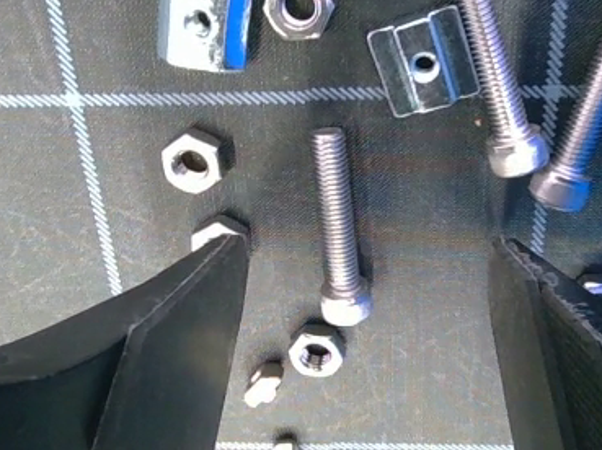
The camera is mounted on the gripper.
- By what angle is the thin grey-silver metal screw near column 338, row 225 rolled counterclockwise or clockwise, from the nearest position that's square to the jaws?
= Counterclockwise by 5°.
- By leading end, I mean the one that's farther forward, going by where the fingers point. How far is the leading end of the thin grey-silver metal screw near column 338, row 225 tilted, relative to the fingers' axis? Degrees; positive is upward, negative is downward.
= 62
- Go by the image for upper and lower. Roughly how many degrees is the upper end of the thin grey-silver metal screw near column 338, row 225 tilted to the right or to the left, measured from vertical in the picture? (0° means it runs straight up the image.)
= To the left by 6°.
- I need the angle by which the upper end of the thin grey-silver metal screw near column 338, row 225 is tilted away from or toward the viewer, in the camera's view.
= Toward the viewer by 27°.
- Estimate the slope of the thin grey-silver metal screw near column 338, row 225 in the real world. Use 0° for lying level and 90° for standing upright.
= 2°.
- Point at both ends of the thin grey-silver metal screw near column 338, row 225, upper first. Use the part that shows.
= column 328, row 127 and column 348, row 325
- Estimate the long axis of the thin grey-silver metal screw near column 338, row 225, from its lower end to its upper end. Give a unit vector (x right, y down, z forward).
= [-0.11, -0.89, -0.44]
